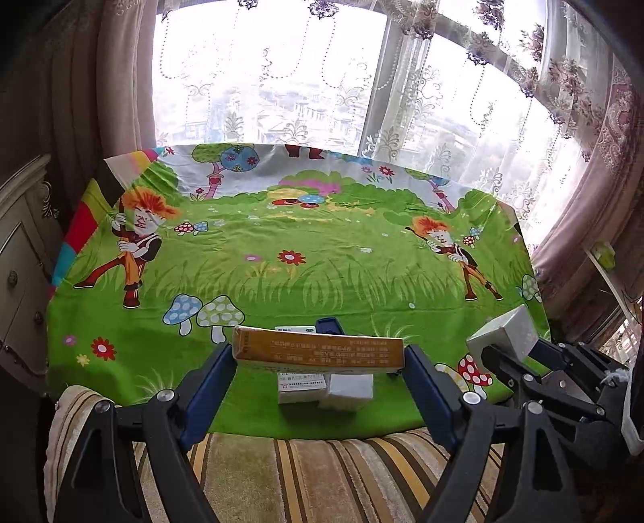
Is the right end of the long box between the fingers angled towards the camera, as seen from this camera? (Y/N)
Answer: N
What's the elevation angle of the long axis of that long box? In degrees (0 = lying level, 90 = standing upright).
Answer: 1°
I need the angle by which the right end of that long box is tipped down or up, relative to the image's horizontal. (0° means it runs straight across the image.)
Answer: 5° down
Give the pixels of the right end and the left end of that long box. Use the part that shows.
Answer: [404, 357] and [231, 344]
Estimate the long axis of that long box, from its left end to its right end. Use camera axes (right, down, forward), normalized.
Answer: x=0.99, y=0.13, z=0.12
